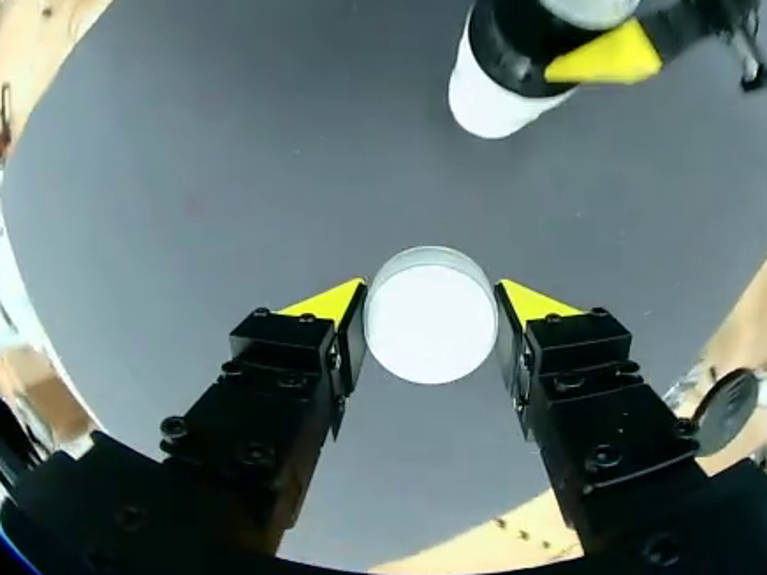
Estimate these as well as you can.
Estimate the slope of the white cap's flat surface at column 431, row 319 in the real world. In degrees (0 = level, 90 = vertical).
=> 4 degrees.
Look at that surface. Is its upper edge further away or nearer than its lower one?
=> Nearer.
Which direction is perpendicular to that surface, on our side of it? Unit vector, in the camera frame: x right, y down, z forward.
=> [-0.15, 0.19, -0.97]
